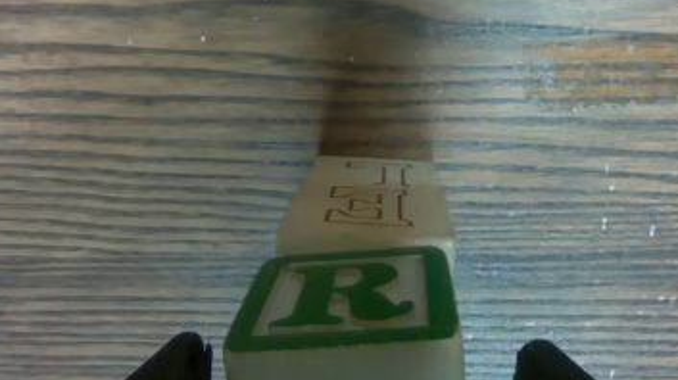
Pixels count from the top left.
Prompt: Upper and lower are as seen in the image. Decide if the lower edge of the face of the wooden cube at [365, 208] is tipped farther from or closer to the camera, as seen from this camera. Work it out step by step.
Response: Normal (right, down, forward): x=0.03, y=-0.97, z=-0.26
Result: closer

